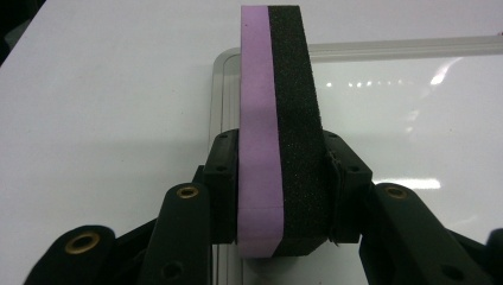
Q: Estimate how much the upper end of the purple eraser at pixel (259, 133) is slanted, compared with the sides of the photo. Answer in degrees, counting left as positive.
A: 1
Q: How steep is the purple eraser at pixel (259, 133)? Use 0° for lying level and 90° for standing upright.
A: 7°
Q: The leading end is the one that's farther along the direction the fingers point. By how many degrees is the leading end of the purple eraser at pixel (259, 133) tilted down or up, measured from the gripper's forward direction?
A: Up by 49°
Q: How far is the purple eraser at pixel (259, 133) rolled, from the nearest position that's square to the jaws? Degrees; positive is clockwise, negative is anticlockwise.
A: -1
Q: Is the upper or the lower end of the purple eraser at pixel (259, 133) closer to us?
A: The lower end
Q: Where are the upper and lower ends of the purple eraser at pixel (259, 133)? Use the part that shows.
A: (256, 6) and (262, 257)
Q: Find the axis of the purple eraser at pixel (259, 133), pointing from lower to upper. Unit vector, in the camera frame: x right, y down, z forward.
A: (-0.01, -0.92, 0.40)
